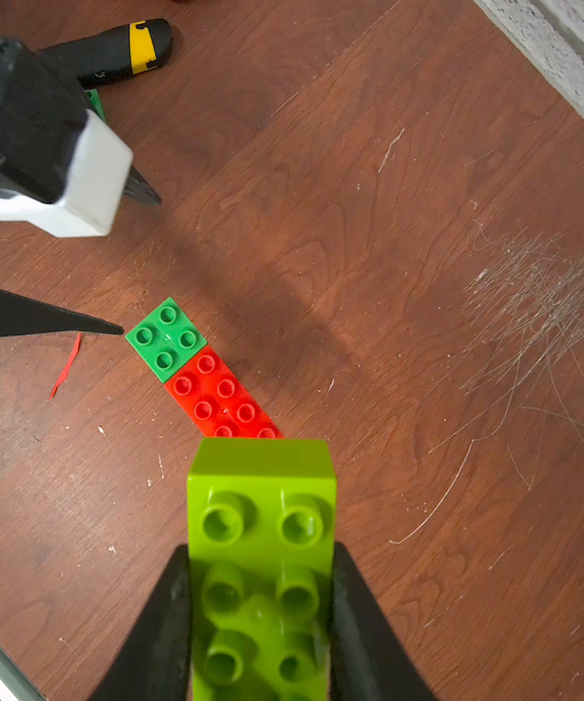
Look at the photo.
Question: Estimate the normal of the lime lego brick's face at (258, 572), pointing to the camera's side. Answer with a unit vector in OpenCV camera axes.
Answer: (0.05, 0.09, -0.99)

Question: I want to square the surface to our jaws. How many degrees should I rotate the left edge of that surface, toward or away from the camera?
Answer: turn it 1° toward the camera

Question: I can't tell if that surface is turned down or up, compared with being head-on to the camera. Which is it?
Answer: down

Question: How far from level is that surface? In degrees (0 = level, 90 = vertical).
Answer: 13°

